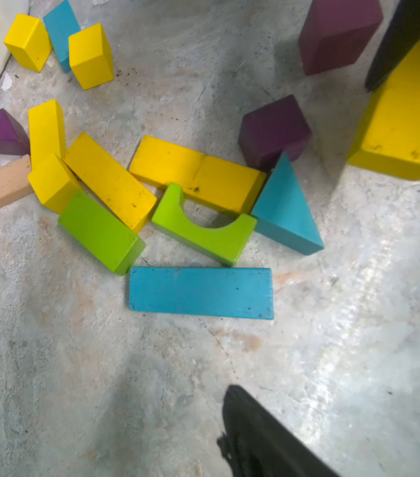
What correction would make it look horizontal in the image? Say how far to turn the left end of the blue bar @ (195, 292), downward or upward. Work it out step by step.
Ends: left (129, 288); right (273, 296)
Result: turn it down by 3°

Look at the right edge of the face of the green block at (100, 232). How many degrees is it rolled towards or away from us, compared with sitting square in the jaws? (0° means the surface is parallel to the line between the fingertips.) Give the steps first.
Normal (right, down, forward): (0.04, -0.19, -0.98)
Line between the fingertips: (0.93, 0.00, 0.36)
Result: towards by 18°

